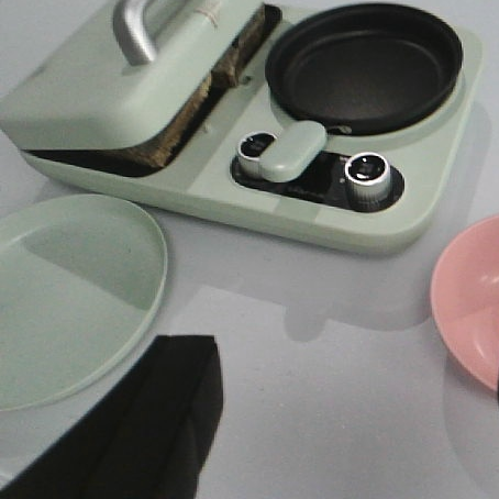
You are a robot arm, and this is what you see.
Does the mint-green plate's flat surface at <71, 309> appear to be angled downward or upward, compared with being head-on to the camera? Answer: Up
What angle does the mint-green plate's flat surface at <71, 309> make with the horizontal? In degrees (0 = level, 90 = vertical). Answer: 2 degrees
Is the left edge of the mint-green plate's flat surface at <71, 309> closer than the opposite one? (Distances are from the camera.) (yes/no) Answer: No
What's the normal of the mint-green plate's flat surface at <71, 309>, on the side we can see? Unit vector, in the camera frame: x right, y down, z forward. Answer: (-0.25, -0.58, -0.78)
